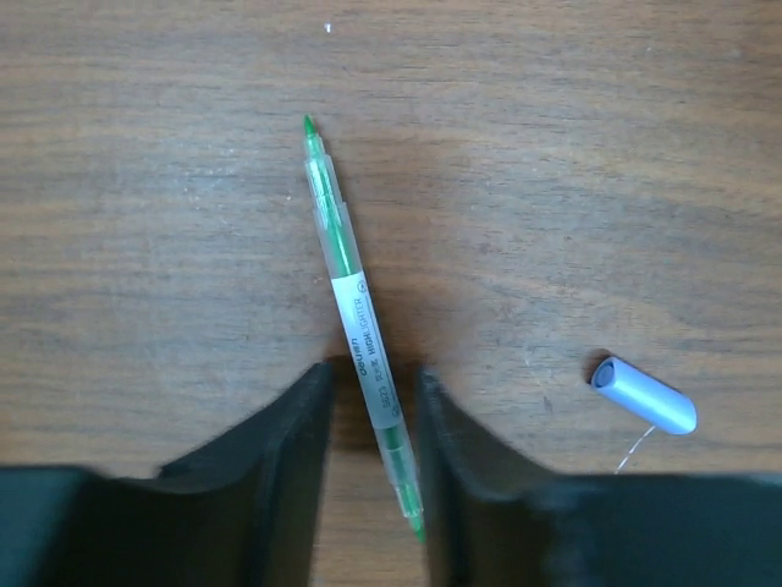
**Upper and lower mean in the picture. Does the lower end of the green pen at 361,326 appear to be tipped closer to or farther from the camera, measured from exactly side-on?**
Farther from the camera

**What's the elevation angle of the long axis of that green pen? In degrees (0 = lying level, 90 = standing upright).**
1 deg

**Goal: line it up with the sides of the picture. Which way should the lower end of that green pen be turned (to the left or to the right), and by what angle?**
Turn it 15 deg to the left

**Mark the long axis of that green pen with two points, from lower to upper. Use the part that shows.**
420,541 and 304,117

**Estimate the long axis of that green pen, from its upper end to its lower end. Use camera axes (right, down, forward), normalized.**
(0.25, 0.96, 0.16)

